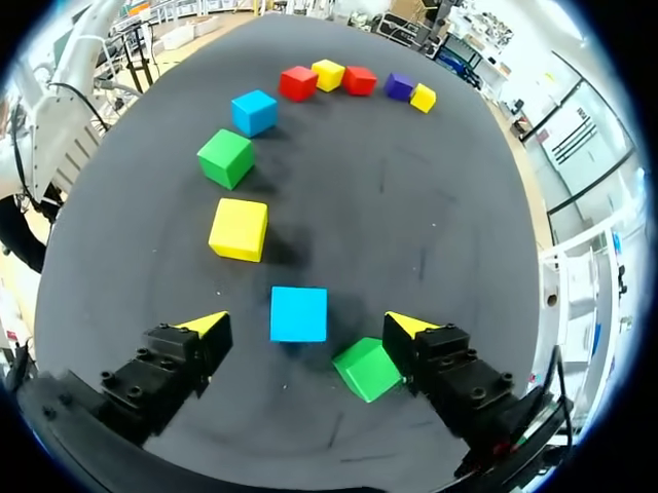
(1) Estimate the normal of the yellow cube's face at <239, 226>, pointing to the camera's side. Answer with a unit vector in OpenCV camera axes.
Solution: x=0.25, y=-0.27, z=-0.93
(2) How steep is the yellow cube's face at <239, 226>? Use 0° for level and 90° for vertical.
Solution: 1 degree
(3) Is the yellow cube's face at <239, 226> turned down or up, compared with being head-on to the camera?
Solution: Up
